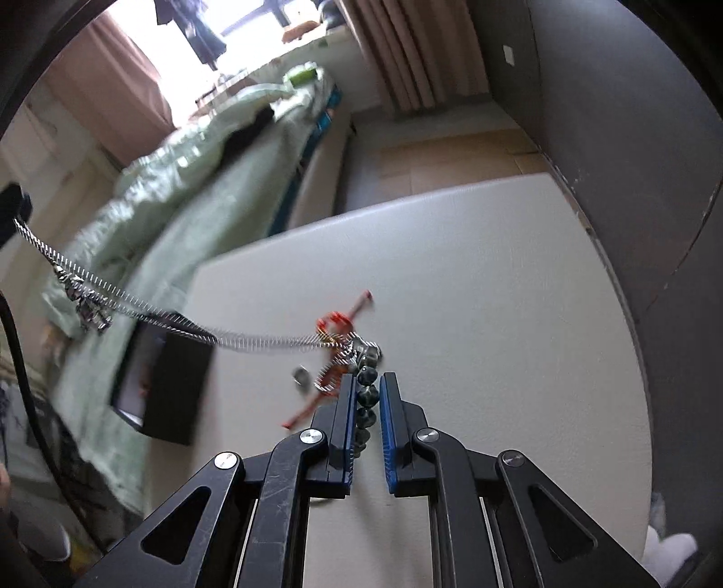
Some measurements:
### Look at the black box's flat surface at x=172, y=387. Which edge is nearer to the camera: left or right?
The left edge.

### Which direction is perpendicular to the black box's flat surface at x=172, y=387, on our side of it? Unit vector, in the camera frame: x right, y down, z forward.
[0.93, -0.07, -0.37]

